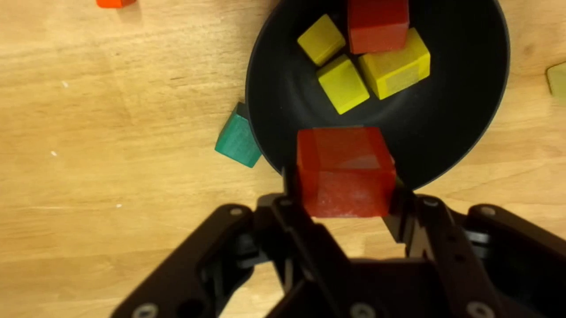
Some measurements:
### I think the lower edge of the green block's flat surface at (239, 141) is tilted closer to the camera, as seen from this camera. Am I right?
no

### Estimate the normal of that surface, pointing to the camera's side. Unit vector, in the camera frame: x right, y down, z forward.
(0.06, 0.49, -0.87)

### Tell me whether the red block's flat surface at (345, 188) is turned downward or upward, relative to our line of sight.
down

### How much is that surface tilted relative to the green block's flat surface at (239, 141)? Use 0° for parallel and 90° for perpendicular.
6 degrees

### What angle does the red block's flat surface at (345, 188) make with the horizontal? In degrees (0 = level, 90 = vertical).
7 degrees

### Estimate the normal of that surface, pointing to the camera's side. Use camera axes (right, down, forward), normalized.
(0.03, 0.40, -0.92)

